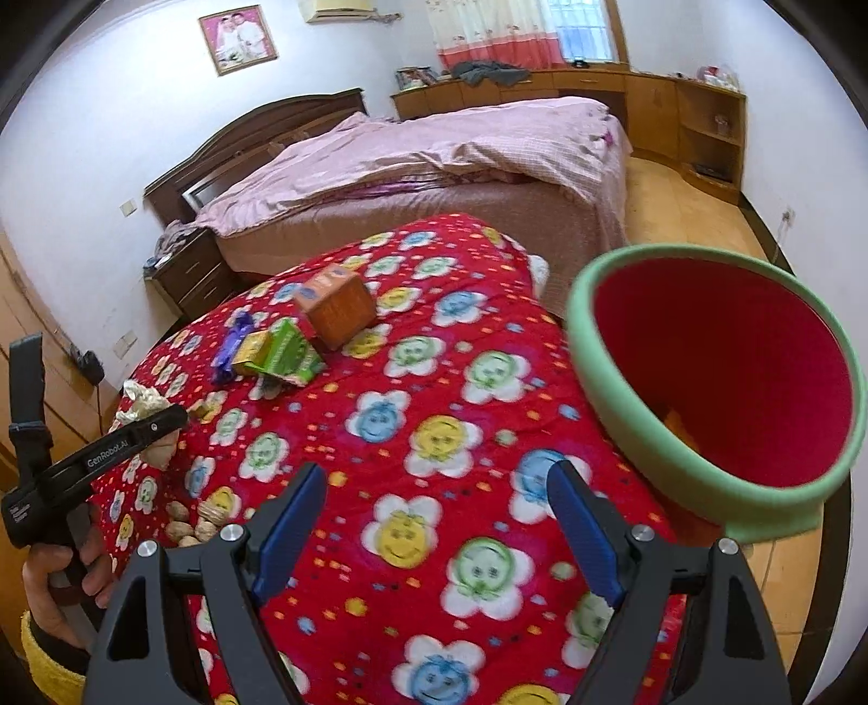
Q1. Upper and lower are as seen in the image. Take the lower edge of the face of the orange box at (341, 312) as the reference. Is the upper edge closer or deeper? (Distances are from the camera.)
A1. closer

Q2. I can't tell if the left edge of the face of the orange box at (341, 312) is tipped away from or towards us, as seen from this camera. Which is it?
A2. towards

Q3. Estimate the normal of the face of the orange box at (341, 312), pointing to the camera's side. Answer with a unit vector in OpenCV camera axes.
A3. [0.61, 0.40, -0.68]

